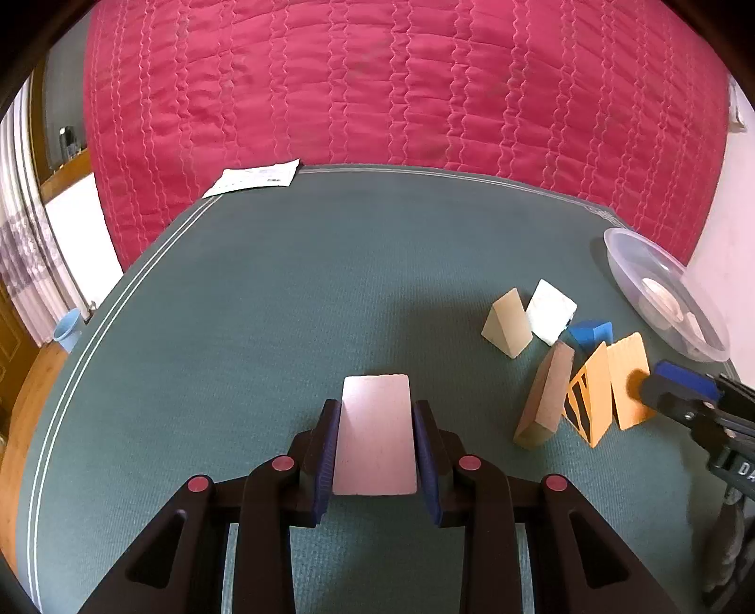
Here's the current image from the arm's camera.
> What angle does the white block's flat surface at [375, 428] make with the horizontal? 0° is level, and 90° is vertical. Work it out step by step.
Normal (right, down, forward): [-0.12, -0.78, -0.61]
Up: [0.02, -0.73, -0.69]
Result: 10°
